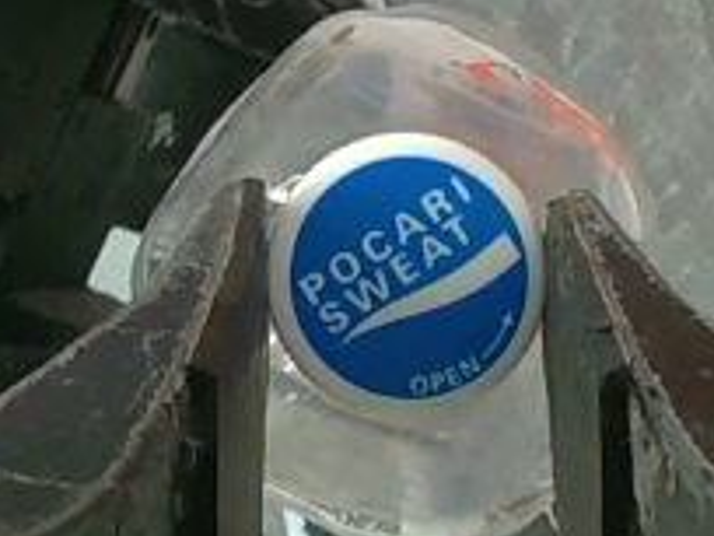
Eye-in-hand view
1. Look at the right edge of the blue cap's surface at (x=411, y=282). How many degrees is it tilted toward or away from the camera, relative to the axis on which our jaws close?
Away by 1 degree.
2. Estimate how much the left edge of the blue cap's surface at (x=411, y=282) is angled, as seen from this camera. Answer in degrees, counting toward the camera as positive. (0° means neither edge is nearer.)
0
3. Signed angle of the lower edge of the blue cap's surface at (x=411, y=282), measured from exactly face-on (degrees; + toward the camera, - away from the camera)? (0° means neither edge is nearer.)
-4
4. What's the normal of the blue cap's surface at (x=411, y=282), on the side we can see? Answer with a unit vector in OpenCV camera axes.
x=-0.03, y=0.07, z=-1.00
